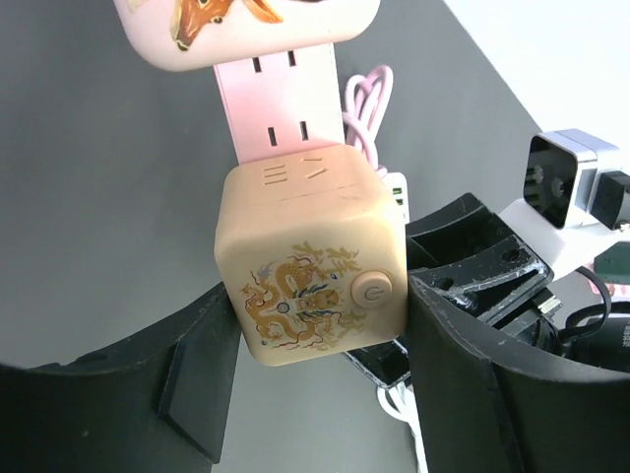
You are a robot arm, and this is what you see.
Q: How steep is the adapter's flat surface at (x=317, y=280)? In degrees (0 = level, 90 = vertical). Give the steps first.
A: Normal (right, down, forward): (0.13, 0.44, -0.89)
Up: (0.61, 0.01, -0.79)
Result: 39 deg
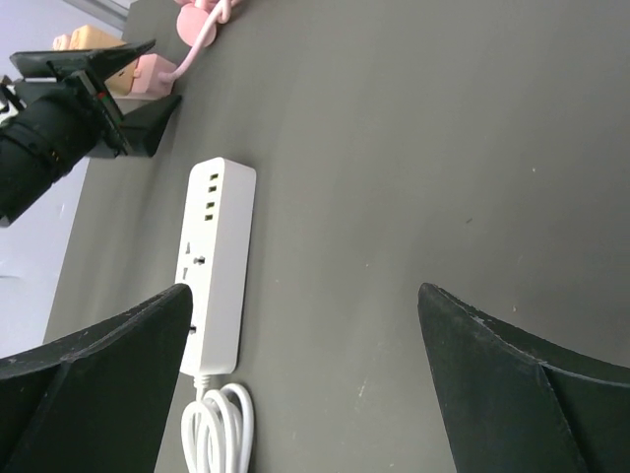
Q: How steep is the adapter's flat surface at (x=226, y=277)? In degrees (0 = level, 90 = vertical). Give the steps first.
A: Normal (right, down, forward): (0.70, -0.06, -0.71)
Up: (-0.67, -0.16, -0.72)
Result: 87 deg
